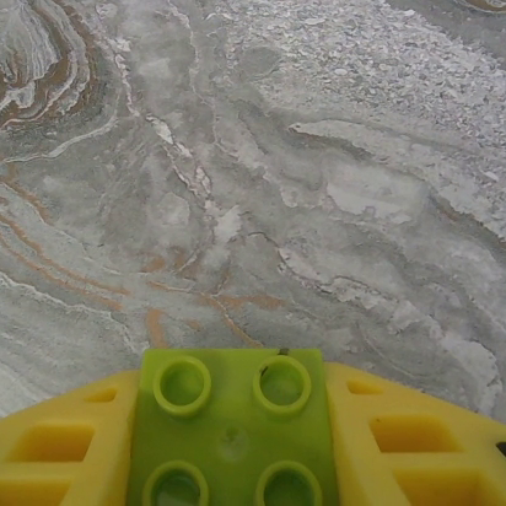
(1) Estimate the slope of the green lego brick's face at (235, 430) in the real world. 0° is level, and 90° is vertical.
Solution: 11 deg
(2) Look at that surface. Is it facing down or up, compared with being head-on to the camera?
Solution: up
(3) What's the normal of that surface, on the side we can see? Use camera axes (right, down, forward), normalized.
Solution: (0.01, -0.52, -0.86)
